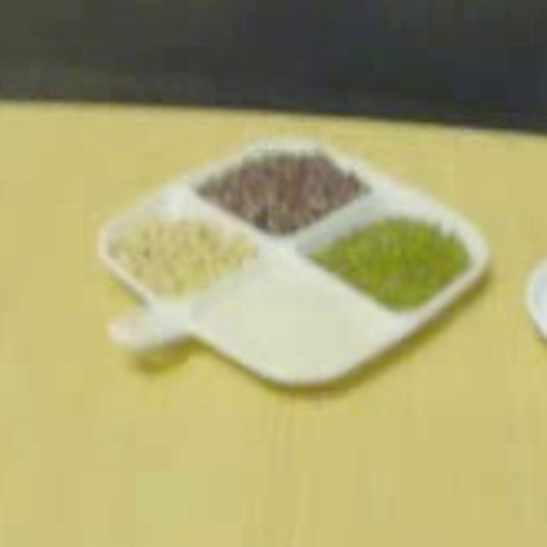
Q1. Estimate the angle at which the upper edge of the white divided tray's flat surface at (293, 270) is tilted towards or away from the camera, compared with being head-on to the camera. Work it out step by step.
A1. Normal (right, down, forward): x=0.01, y=-0.74, z=-0.68
Result: 48 deg away from the camera

